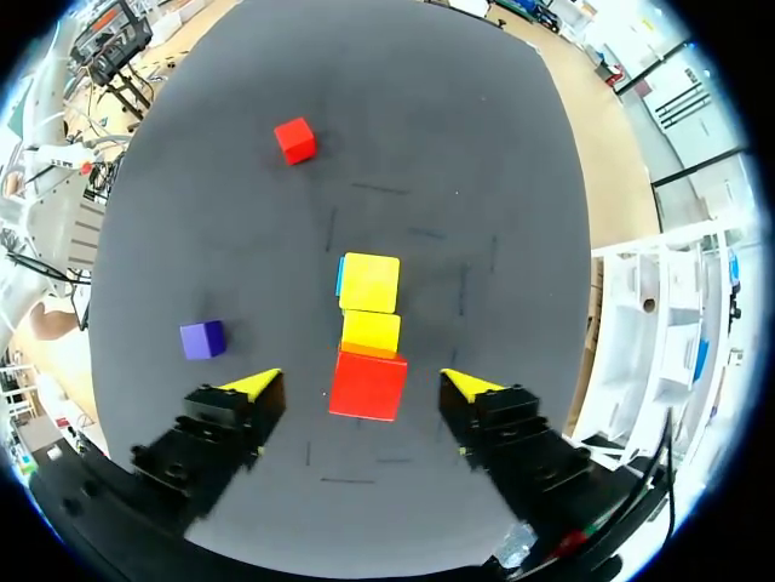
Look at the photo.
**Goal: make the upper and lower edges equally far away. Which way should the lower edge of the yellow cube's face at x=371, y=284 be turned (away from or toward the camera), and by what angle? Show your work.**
Normal (right, down, forward): [0.14, 0.00, -0.99]
Result: Turn it away from the camera by 2 degrees

